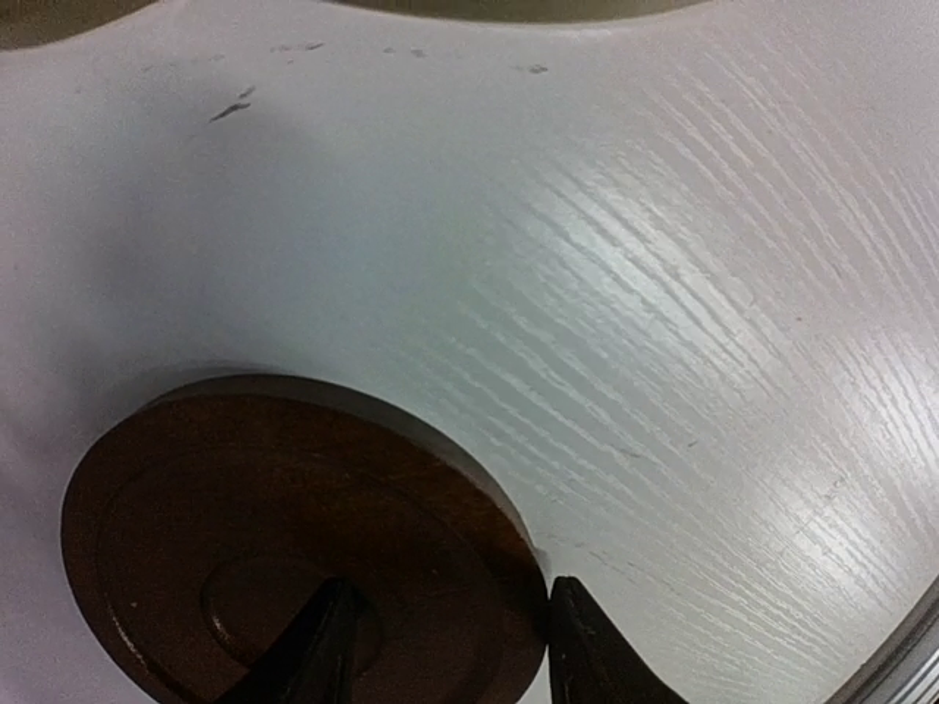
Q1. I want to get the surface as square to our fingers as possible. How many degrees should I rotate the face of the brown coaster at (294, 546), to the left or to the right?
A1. Turn it to the left by 1 degree

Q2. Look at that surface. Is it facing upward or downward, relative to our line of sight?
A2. Downward

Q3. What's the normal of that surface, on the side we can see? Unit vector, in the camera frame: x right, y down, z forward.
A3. [0.04, 0.23, -0.97]

